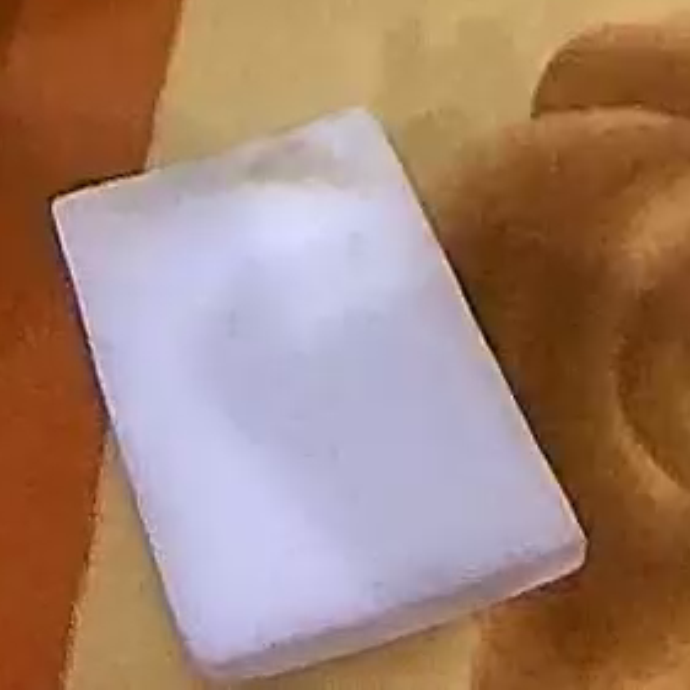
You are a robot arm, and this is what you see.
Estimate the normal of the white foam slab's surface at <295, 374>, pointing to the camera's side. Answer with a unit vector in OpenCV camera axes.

x=-0.07, y=-0.34, z=-0.94

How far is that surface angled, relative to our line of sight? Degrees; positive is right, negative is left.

-6

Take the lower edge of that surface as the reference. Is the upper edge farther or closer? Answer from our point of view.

farther

